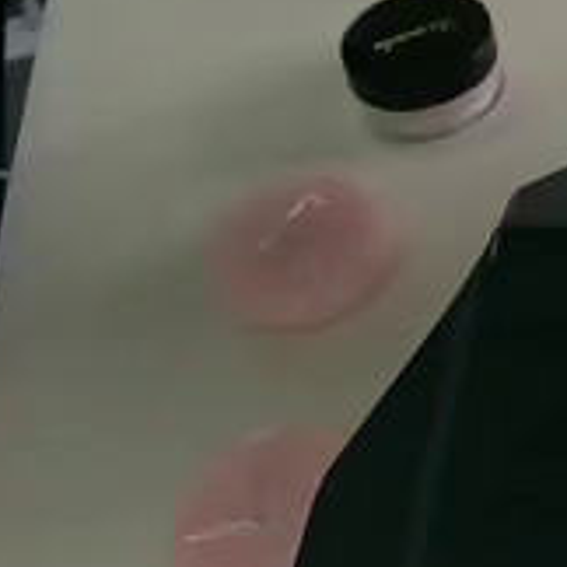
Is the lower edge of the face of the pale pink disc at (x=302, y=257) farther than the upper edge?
No.

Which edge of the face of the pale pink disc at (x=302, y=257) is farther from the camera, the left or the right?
Left.

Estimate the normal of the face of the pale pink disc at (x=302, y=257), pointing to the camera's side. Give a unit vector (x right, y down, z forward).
x=-0.30, y=-0.66, z=-0.69

